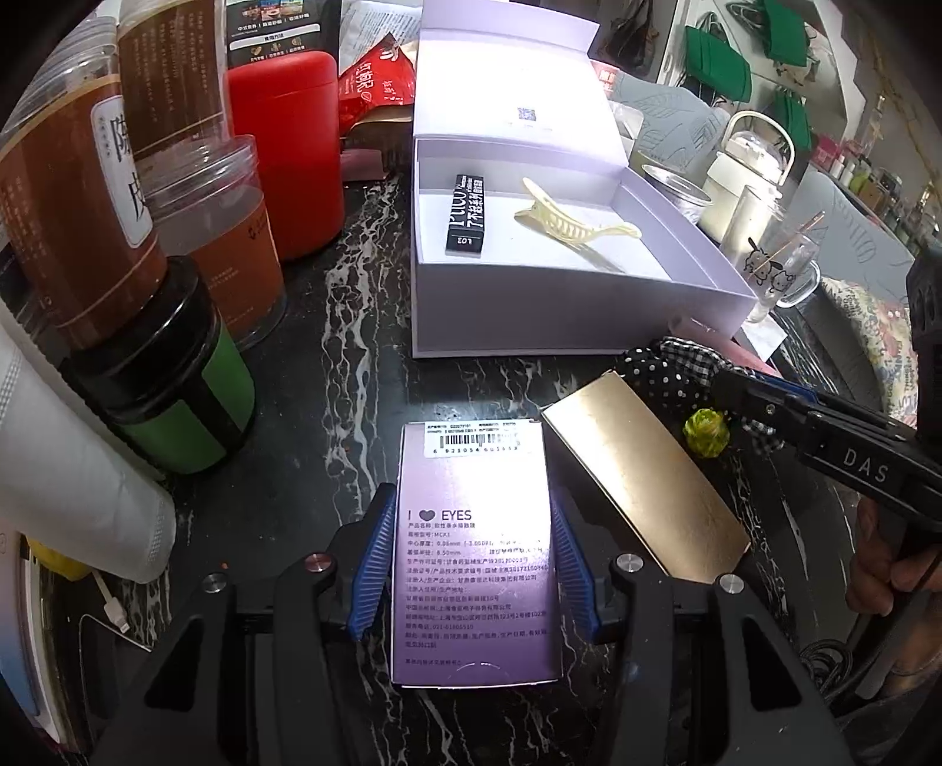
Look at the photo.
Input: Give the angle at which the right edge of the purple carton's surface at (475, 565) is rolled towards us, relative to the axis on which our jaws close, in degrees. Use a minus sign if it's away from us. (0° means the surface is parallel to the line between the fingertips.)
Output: 1
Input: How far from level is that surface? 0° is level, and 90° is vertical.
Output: 6°
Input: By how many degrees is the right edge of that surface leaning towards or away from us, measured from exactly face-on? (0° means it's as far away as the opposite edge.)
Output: 1° away from us
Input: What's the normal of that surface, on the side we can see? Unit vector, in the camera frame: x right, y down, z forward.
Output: [0.00, -0.60, -0.80]
